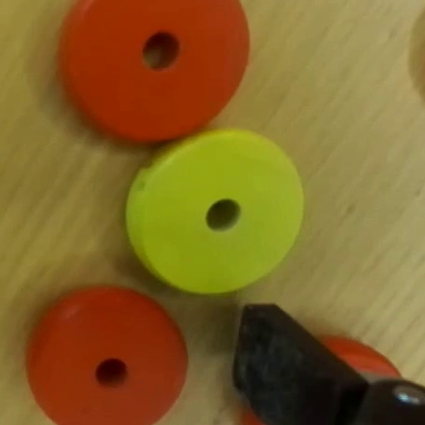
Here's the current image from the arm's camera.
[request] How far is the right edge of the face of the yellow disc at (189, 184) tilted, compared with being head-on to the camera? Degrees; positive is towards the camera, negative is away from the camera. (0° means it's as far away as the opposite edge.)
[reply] -20
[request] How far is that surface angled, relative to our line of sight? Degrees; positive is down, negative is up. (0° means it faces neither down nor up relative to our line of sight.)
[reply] 15
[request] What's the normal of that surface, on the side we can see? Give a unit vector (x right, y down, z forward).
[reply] [0.35, 0.28, -0.89]
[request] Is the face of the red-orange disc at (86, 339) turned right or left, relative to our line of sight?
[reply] right
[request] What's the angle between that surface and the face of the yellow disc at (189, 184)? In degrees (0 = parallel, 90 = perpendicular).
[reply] 2 degrees
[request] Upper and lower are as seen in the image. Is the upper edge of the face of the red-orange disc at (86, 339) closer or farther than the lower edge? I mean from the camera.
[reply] closer
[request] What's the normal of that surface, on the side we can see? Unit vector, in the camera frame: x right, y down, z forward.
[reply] [0.37, 0.26, -0.89]
